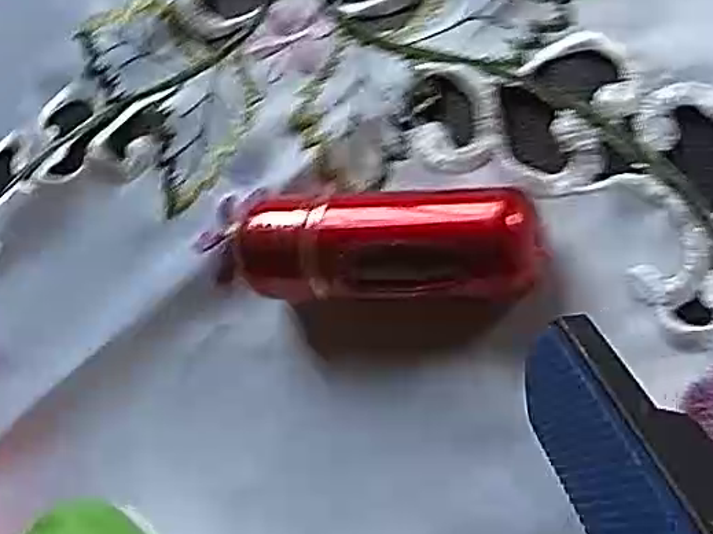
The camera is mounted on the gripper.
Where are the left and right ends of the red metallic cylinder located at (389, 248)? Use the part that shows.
(234, 252) and (543, 240)

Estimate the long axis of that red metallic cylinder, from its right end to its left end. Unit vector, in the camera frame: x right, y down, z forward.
(-0.92, 0.01, 0.40)

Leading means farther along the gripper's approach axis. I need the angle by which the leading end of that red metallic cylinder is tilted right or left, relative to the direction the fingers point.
60° left

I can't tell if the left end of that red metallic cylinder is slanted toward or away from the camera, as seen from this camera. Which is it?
away

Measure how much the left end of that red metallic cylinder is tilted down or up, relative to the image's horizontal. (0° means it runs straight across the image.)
2° down

